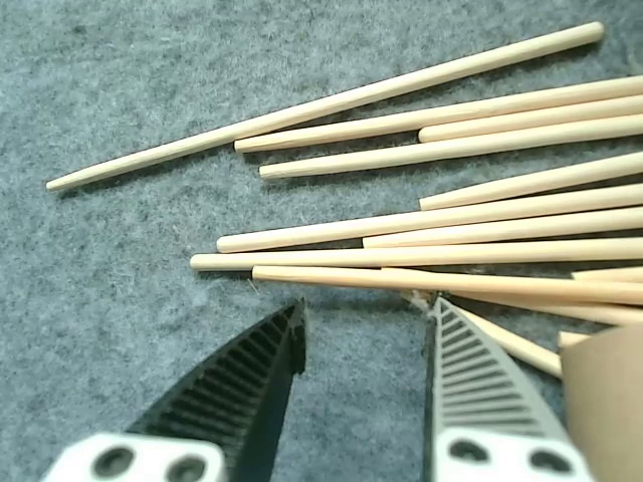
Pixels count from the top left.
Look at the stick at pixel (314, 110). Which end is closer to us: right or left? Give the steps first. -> Ends: right (603, 29); left (46, 185)
Axis, left to right (right, down, forward): [0.96, -0.21, -0.20]
Result: Right
